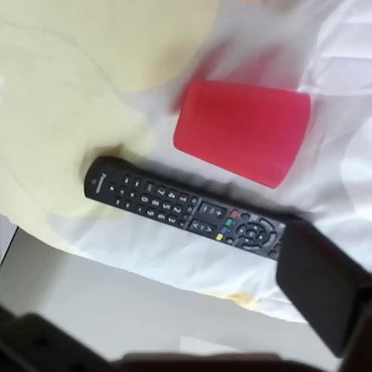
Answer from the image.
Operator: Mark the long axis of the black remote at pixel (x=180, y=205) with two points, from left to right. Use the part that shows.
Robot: (x=87, y=170) and (x=283, y=243)
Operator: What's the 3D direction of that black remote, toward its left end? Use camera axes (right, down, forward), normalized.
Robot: x=-0.92, y=-0.35, z=-0.19
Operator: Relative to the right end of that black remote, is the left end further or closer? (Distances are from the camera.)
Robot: Closer
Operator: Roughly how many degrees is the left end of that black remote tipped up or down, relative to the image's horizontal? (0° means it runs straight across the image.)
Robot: 20° up
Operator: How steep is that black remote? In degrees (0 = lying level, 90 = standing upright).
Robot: 0°
